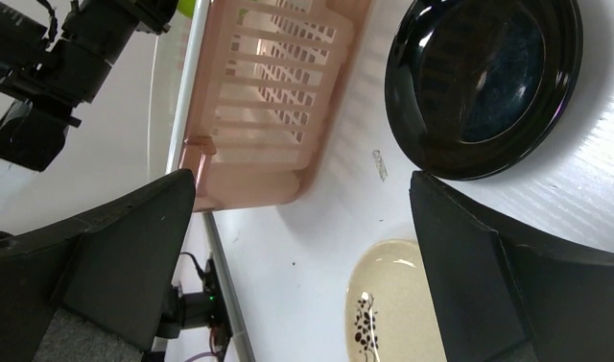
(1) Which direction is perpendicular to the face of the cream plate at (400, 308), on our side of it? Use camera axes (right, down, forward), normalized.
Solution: (-0.89, -0.01, -0.46)
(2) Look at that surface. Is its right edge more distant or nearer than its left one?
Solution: nearer
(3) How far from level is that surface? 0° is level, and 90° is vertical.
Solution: 1°
